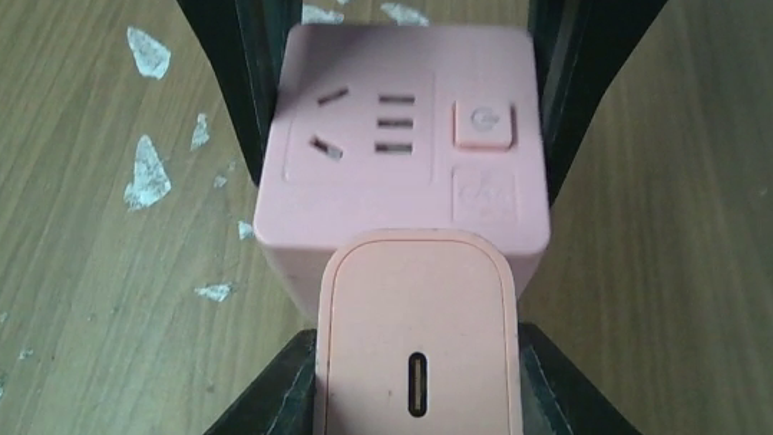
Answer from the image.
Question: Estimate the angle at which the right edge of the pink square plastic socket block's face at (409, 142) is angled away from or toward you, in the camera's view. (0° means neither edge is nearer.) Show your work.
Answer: Normal (right, down, forward): x=-0.06, y=-0.40, z=-0.91
Result: 1 degree toward me

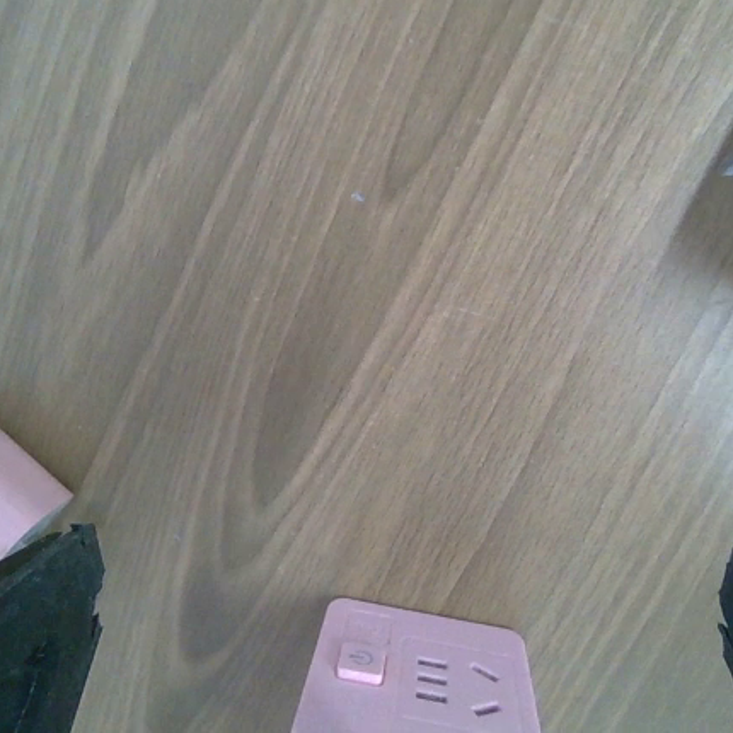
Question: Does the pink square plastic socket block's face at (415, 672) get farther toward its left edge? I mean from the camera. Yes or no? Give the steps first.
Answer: Normal (right, down, forward): x=0.17, y=-0.96, z=-0.23
Result: no

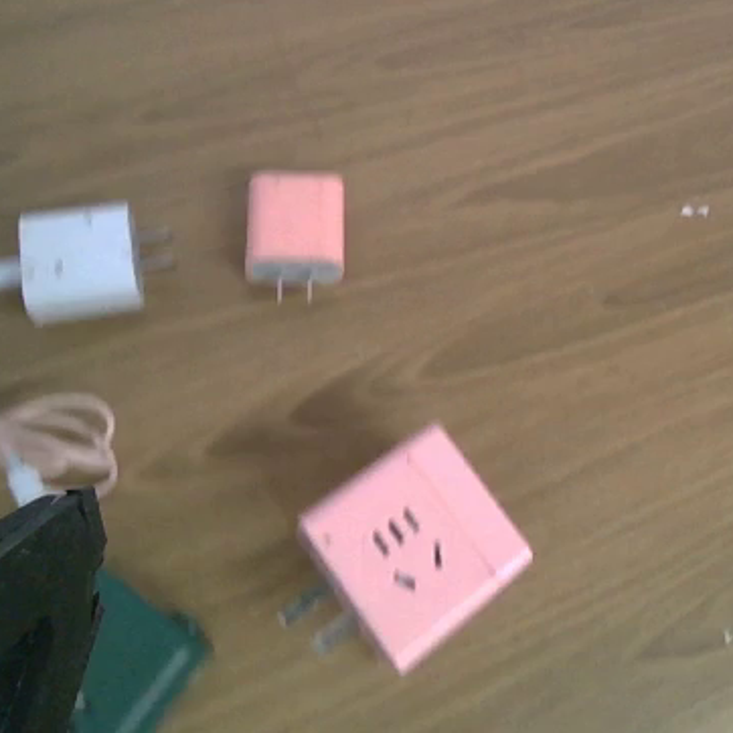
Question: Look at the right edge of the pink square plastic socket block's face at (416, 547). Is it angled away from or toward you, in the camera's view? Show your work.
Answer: Normal (right, down, forward): x=0.09, y=-0.29, z=-0.95
Result: away from me

